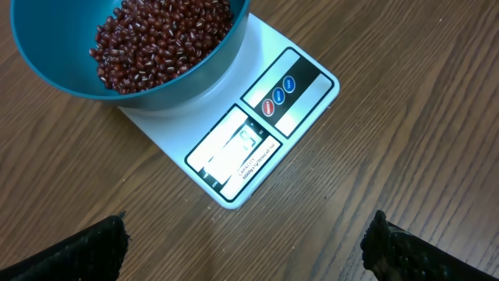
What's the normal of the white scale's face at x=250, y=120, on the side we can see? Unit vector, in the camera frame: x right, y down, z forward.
x=-0.04, y=-0.17, z=-0.98
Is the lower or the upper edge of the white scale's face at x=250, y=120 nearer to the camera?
the lower edge
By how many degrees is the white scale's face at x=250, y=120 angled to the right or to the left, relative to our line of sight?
2° to the left
